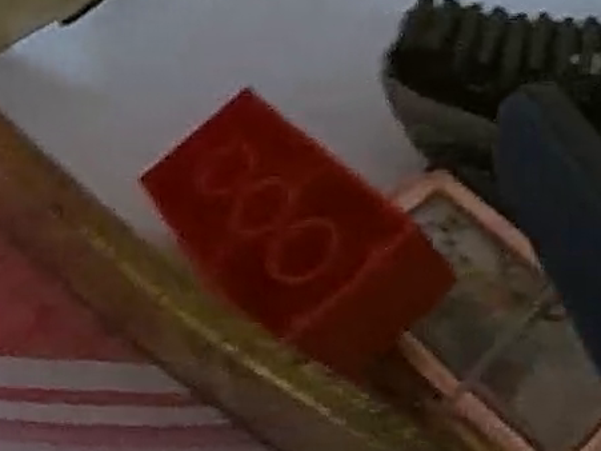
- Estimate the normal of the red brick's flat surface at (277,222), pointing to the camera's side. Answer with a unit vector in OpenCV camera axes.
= [-0.45, -0.52, -0.73]
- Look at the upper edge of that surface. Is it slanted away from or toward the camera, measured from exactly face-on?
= away from the camera
